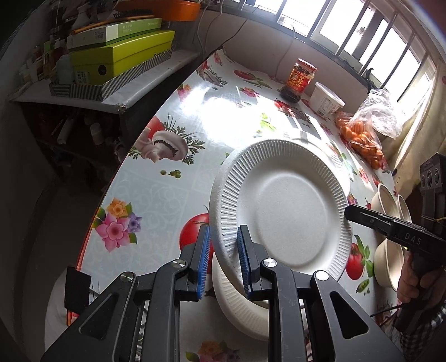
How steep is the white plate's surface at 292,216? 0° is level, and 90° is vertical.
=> 9 degrees.
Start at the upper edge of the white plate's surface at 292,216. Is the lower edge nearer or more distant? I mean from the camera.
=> Nearer.
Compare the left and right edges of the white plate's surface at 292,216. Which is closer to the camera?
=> The left edge.
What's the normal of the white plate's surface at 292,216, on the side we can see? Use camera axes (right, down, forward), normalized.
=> [0.27, -0.40, -0.88]
